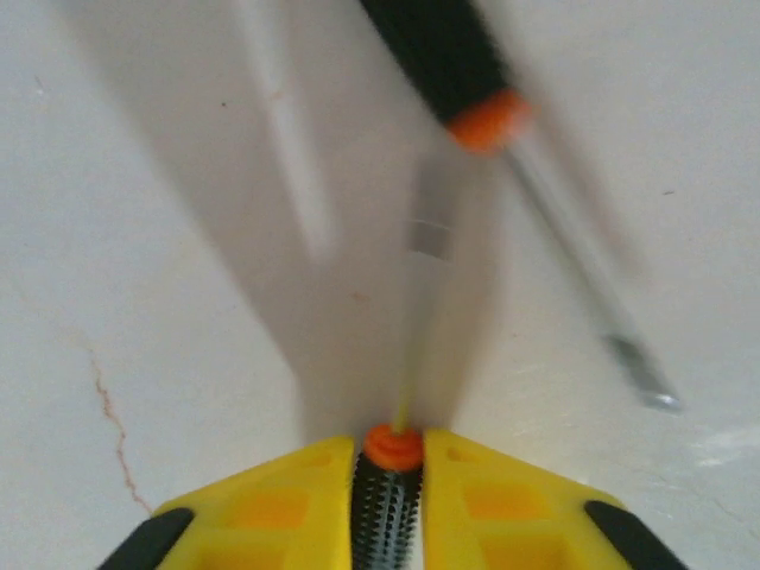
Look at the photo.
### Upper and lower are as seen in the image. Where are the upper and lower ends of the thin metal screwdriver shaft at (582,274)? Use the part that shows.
(504,150) and (667,413)

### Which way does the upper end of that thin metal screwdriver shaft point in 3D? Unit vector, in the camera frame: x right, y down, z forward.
x=-0.56, y=-0.82, z=-0.10

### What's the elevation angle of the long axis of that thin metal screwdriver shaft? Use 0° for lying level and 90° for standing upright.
0°

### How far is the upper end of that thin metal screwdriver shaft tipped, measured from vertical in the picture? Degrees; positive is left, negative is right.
32

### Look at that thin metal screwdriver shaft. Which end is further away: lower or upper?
The lower end

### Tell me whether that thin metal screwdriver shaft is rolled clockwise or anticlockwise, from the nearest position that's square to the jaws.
Anticlockwise

